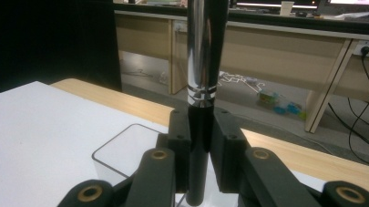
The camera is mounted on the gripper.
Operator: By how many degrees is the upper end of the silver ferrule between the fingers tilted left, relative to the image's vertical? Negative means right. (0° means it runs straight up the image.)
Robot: -3
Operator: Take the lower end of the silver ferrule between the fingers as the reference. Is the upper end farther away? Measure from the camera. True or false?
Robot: false
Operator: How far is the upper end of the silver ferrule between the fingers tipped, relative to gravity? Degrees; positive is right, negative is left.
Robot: -4
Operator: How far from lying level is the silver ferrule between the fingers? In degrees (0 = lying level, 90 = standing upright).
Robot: 85 degrees
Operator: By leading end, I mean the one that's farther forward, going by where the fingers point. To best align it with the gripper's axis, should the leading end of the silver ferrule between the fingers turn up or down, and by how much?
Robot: turn it up by 73 degrees
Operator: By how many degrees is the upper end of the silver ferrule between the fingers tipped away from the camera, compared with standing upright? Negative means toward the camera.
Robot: -4
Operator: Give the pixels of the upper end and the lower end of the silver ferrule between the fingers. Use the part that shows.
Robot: (207, 0) and (201, 106)
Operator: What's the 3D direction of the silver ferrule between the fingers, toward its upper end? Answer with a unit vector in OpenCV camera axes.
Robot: [0.00, -0.84, -0.54]
